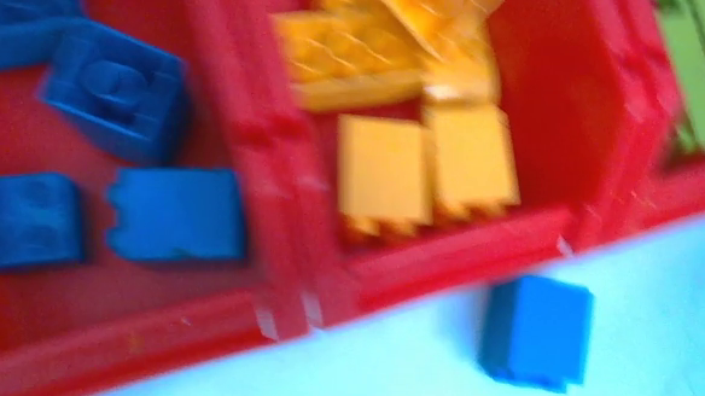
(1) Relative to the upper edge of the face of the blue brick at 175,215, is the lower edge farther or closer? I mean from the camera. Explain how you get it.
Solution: Normal (right, down, forward): x=0.10, y=-0.26, z=-0.96
Result: closer
